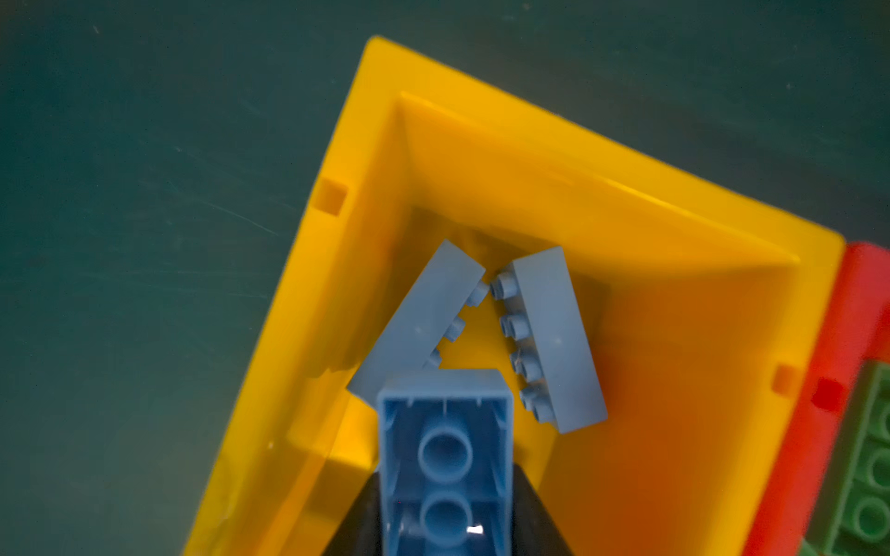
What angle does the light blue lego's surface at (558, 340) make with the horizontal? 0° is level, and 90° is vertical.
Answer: 3 deg
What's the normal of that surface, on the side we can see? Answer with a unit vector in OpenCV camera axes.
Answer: x=0.00, y=-0.09, z=-1.00
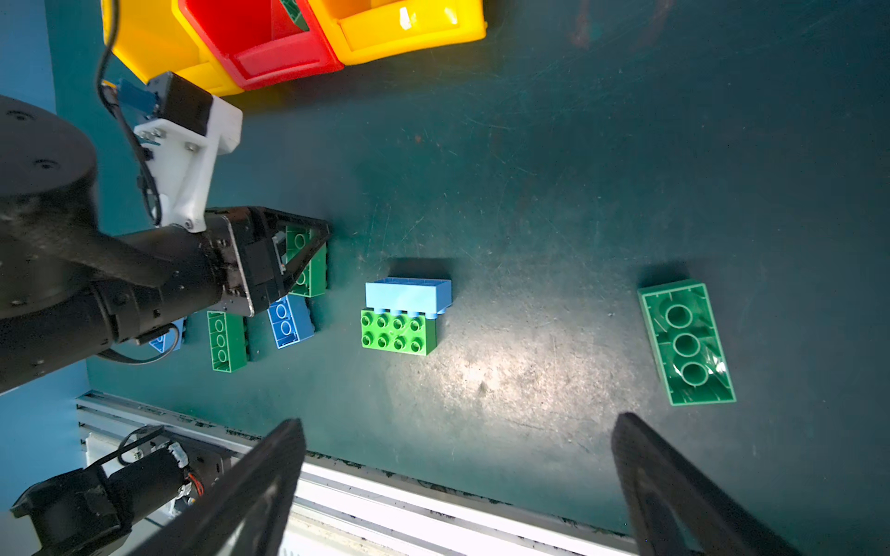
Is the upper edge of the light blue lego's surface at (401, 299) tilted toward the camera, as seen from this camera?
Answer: Yep
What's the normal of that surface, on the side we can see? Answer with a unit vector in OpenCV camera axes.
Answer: x=-0.38, y=0.10, z=-0.92
